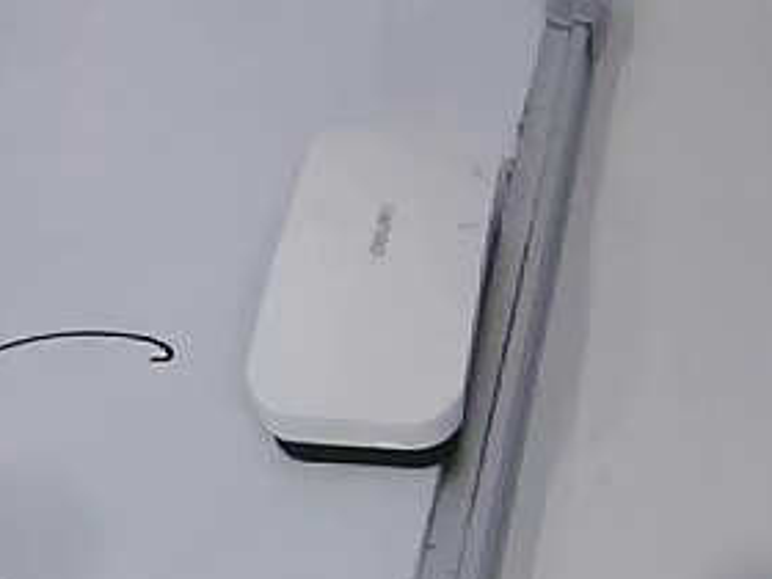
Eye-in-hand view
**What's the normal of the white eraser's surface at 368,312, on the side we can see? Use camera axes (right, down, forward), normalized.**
x=-0.10, y=-0.71, z=-0.70

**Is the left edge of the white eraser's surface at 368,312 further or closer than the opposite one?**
Further

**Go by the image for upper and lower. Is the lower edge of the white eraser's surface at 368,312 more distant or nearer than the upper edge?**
Nearer

